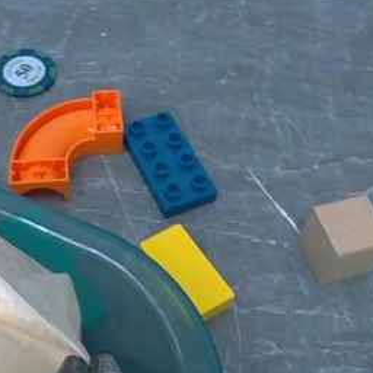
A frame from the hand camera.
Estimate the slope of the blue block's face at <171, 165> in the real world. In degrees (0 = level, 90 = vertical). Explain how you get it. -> Normal (right, down, forward): (0.07, -0.57, -0.82)
Up: (0.12, -0.60, -0.79)
Result: 3°
